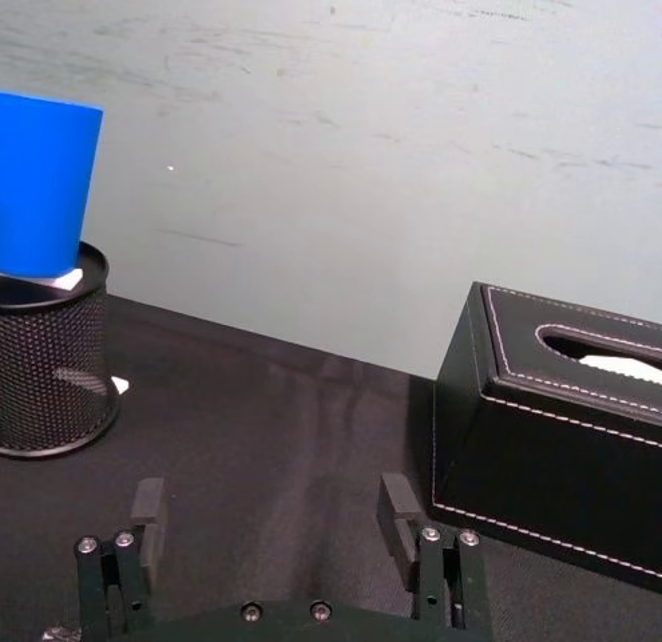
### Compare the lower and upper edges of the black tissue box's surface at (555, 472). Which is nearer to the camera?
upper

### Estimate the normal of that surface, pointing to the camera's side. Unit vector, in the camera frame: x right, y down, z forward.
x=-0.18, y=0.43, z=-0.89

